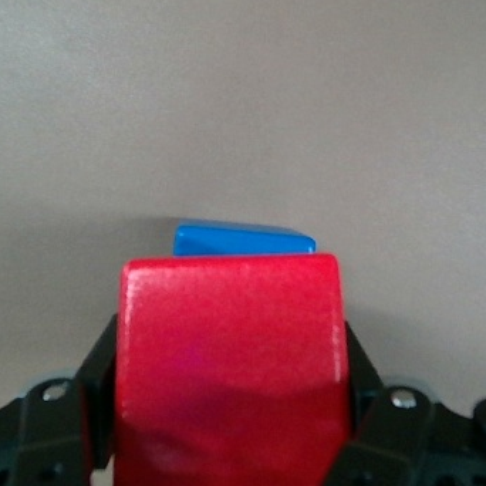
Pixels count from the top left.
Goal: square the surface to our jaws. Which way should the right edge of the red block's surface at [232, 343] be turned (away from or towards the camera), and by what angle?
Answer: 0 degrees.
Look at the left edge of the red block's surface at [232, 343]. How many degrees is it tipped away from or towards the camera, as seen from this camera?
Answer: Away by 4 degrees.
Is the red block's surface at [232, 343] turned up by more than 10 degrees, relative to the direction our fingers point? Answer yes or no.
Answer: Yes.
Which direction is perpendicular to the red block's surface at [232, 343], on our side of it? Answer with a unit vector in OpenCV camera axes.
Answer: x=-0.05, y=-0.05, z=-1.00
